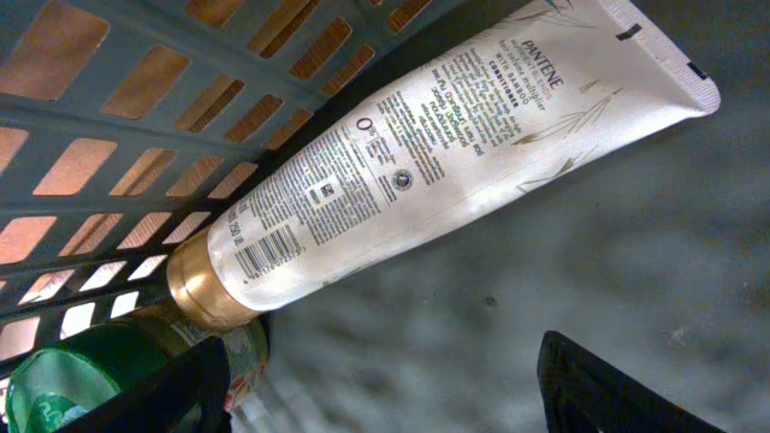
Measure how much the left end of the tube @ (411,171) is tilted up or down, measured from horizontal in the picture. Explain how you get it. Ends: left (176,299); right (686,22)
Result: 29° down
